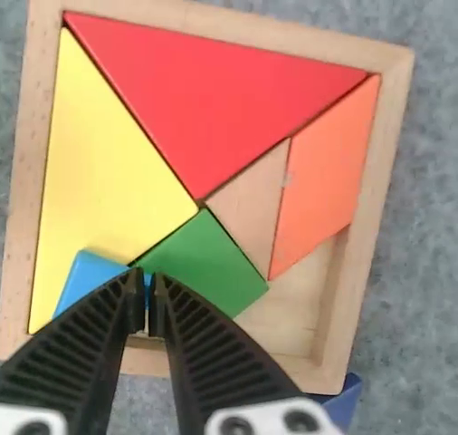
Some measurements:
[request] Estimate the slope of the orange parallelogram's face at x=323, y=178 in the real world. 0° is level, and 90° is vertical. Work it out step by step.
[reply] Normal (right, down, forward): [0.22, 0.11, -0.97]
Up: [0.22, 0.11, -0.97]
Result: 0°
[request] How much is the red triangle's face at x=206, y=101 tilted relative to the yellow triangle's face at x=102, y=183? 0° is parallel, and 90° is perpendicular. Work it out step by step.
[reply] Normal (right, down, forward): [0.21, 0.10, -0.97]
Other normal: [0.21, 0.11, -0.97]
Result: 1°
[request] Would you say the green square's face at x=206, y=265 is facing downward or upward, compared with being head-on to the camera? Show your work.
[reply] Normal (right, down, forward): [0.19, 0.12, -0.97]
Result: Downward
